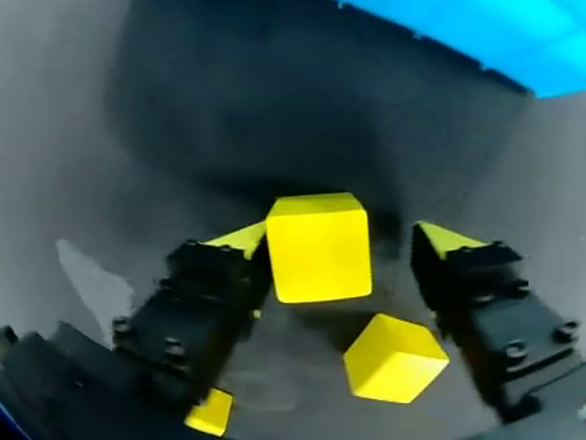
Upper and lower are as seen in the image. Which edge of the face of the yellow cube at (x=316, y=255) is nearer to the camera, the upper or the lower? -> the upper edge
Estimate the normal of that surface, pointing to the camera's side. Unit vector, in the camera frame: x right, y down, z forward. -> x=-0.04, y=0.26, z=-0.97
